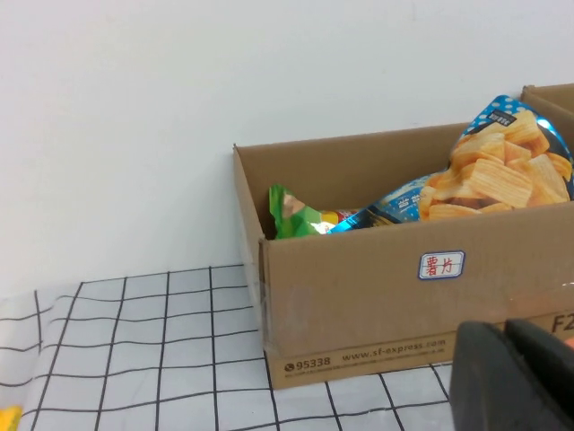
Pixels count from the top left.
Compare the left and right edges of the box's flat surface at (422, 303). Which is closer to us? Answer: left
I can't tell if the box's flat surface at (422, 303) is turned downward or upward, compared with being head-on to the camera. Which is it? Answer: down
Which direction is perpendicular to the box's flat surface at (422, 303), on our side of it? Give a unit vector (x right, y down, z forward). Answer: (0.20, 0.49, -0.85)
